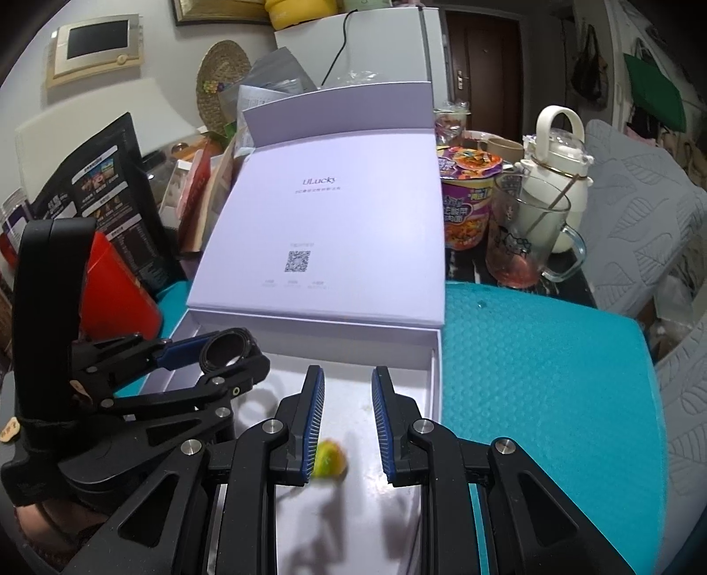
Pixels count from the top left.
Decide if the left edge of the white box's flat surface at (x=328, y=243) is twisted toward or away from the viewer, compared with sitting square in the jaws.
Away.
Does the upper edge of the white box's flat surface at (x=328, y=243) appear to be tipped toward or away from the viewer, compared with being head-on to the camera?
Away.
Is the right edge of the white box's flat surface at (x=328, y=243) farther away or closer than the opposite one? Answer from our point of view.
Closer.
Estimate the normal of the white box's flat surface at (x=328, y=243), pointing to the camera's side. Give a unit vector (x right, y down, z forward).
(-0.20, -0.41, -0.89)
